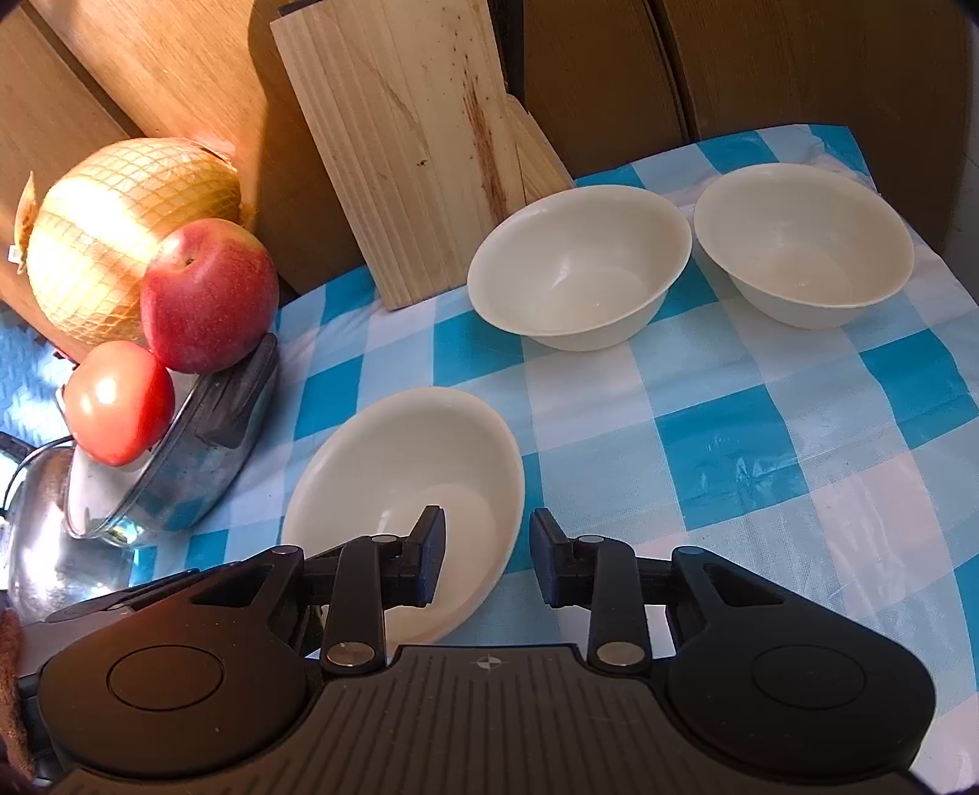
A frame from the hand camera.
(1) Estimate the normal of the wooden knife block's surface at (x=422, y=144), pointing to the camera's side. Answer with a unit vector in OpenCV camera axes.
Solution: [0.05, 0.79, -0.61]
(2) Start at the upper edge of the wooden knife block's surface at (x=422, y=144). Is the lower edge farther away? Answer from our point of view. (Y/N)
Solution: Y
